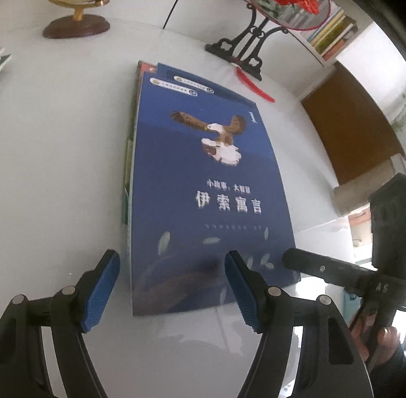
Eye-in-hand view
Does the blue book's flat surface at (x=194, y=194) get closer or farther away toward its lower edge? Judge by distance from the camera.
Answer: closer
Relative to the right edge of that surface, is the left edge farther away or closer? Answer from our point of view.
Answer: closer
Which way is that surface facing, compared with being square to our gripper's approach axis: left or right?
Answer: right
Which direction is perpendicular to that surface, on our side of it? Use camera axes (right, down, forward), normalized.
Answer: (0.48, -0.37, -0.80)
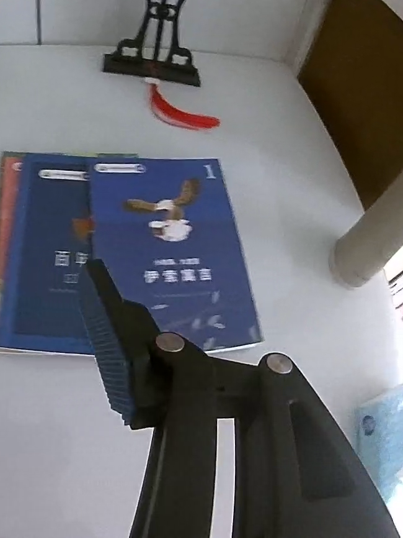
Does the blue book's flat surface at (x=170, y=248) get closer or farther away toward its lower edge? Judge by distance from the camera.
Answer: closer
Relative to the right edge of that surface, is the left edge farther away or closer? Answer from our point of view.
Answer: closer
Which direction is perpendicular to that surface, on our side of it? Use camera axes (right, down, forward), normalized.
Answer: (0.38, -0.41, -0.83)
